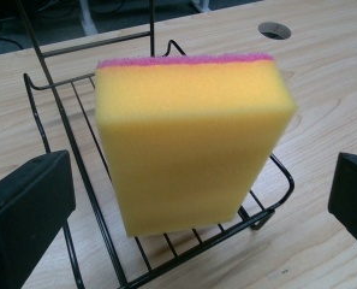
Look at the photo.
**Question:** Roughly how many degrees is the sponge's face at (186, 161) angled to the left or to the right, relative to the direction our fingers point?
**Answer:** 12 deg to the right.

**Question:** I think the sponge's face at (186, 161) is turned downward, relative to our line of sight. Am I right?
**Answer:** Yes.

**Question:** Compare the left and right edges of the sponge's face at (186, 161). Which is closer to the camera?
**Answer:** The left edge.

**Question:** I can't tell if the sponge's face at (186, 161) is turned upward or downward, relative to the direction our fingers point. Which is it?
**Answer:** Downward.

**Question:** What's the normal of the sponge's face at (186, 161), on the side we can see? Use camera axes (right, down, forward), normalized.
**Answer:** (0.18, 0.78, -0.60)

